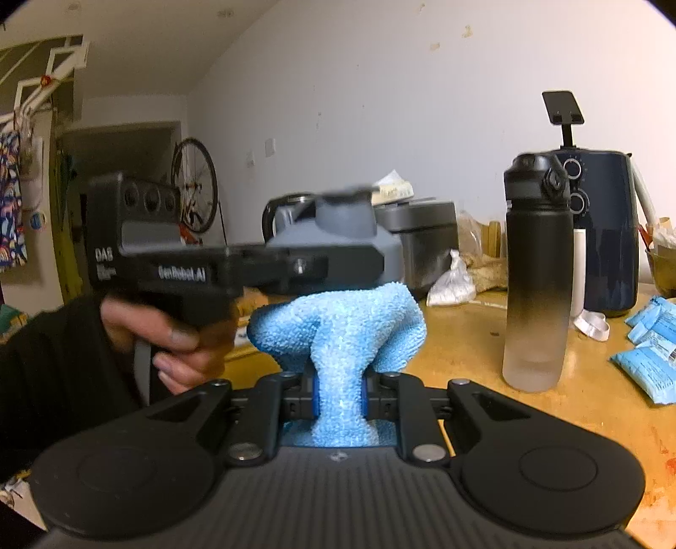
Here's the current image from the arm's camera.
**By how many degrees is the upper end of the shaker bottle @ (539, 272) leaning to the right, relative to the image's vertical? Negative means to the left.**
1

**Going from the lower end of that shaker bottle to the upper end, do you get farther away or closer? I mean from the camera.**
Closer

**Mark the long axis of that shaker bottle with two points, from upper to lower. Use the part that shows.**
(532, 153) and (527, 391)

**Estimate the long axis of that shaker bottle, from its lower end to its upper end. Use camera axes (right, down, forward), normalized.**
x=-0.13, y=-0.97, z=-0.21

